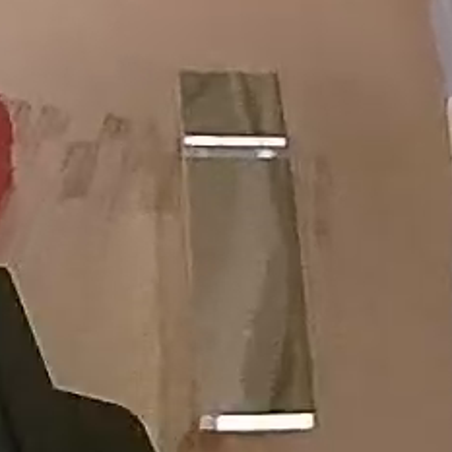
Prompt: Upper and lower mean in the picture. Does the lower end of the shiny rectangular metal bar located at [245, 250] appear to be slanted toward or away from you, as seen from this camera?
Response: Toward

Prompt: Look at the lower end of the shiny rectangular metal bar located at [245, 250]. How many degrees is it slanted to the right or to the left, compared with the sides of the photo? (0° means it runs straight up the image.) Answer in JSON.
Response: {"direction": "right", "degrees": 4}

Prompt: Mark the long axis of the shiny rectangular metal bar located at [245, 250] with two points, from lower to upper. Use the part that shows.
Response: [255, 434] and [227, 66]

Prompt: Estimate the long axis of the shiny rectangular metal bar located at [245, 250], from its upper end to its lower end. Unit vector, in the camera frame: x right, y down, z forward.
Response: x=0.08, y=0.88, z=-0.47

